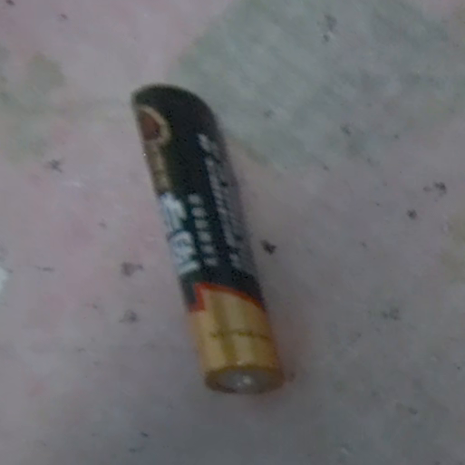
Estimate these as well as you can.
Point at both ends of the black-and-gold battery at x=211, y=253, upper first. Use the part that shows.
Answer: x=170, y=86 and x=245, y=393
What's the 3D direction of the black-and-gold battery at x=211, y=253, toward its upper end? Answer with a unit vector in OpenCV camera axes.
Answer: x=-0.08, y=-0.84, z=0.54
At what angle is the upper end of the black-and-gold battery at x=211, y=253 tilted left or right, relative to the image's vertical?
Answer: 14° left
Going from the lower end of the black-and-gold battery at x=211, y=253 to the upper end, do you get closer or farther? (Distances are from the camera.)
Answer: Farther
